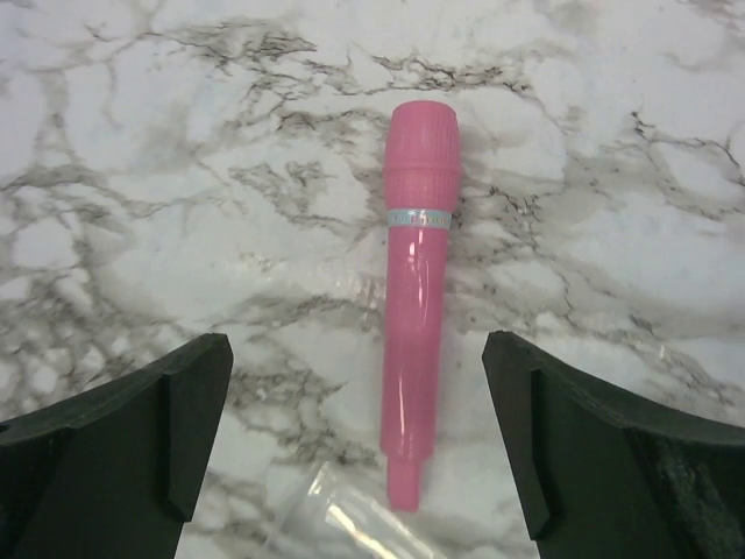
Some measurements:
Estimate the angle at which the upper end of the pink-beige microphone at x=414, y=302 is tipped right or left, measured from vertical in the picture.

right by 3 degrees

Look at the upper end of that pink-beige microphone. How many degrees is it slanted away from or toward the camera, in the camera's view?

toward the camera by 6 degrees

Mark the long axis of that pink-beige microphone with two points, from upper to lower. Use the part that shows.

x=423, y=101 and x=404, y=509

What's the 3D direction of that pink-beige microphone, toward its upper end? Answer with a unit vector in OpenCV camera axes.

(0.04, -1.00, -0.04)

